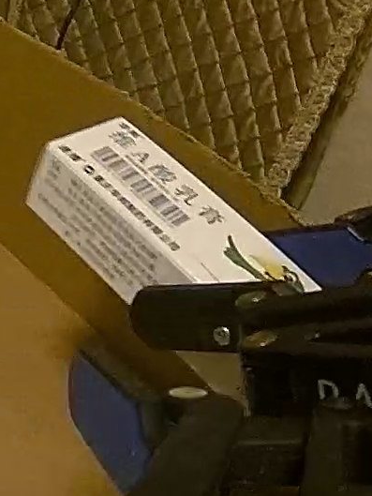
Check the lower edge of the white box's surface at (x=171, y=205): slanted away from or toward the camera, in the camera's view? Toward the camera
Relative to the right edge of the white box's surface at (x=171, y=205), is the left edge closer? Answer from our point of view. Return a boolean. True
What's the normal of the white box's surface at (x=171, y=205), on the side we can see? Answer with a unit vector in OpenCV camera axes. [0.39, -0.67, -0.63]
